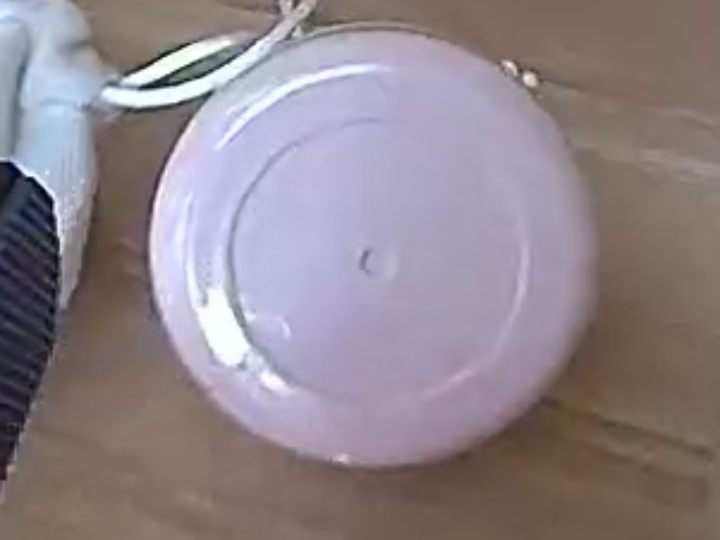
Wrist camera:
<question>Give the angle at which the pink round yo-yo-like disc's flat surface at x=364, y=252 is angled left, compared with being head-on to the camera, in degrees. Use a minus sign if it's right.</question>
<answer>1</answer>
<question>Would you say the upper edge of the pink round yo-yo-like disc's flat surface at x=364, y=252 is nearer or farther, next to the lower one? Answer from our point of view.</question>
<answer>nearer</answer>
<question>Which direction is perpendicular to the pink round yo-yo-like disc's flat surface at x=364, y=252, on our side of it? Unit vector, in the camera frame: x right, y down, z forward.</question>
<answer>[-0.02, 0.17, -0.99]</answer>
